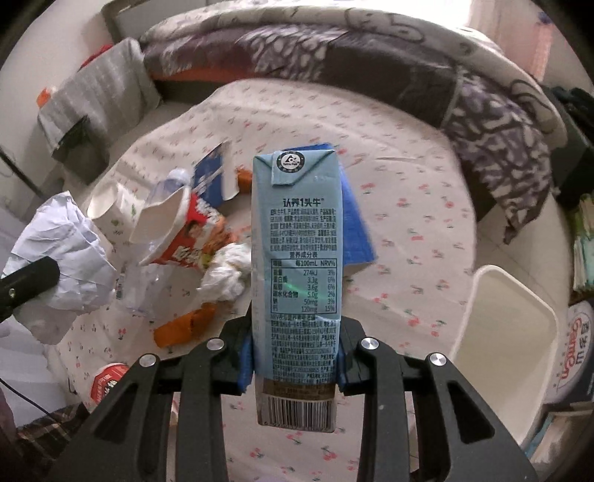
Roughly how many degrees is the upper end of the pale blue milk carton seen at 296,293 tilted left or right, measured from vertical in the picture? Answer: 0 degrees
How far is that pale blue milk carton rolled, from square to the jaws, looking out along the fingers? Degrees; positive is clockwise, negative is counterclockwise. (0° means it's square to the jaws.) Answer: 0
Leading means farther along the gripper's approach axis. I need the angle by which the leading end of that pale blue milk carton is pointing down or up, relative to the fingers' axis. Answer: 71 degrees up
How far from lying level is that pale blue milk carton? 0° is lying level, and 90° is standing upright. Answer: 20 degrees
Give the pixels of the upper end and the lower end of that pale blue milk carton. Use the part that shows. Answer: 296,149 and 295,434
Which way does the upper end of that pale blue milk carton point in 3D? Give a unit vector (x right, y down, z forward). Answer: x=0.00, y=-1.00, z=0.10
